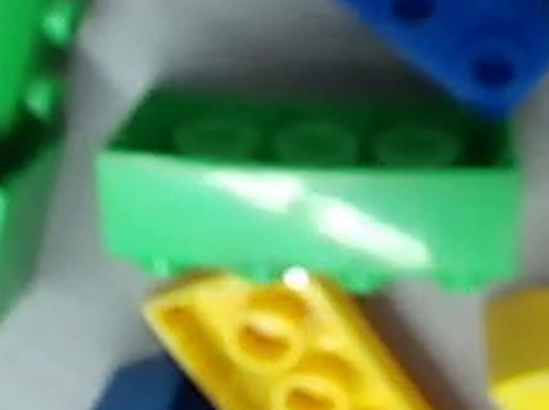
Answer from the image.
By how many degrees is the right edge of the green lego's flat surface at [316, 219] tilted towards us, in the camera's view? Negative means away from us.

7

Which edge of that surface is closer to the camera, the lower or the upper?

Upper

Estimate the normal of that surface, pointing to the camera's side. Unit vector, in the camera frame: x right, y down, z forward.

[-0.15, 0.43, -0.89]

